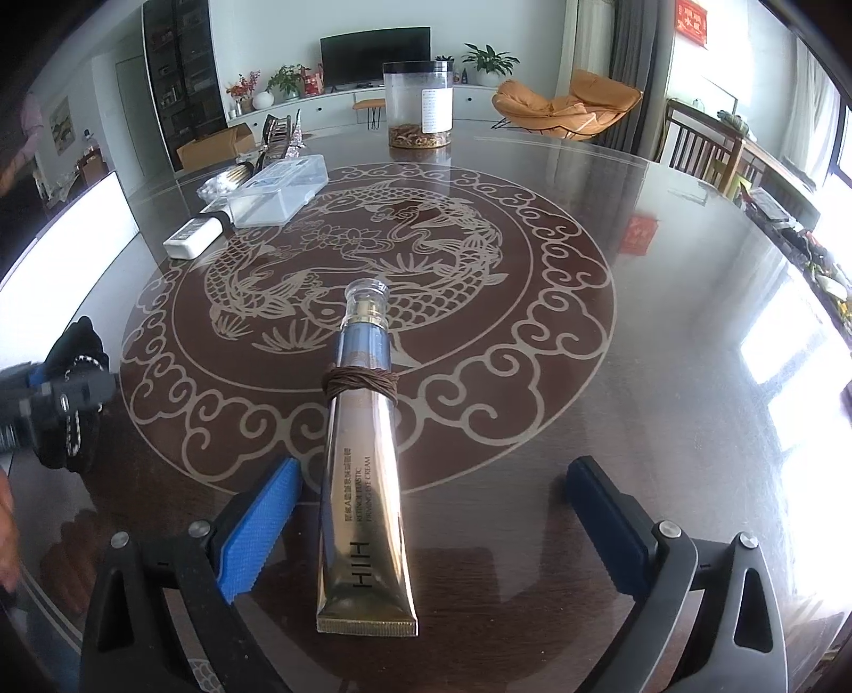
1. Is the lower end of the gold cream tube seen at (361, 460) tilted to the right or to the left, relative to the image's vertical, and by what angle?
0 degrees.
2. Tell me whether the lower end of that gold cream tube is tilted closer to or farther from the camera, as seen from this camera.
Closer.
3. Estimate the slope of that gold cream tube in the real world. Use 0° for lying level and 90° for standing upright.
2 degrees.
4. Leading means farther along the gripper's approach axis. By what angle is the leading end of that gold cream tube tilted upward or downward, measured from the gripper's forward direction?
37 degrees up.
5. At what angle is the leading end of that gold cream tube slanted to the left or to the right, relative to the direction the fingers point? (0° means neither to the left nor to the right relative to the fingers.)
7 degrees left.
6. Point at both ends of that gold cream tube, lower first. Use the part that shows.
(369, 639) and (368, 277)
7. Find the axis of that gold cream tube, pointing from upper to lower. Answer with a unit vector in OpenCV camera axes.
x=0.09, y=0.74, z=-0.66
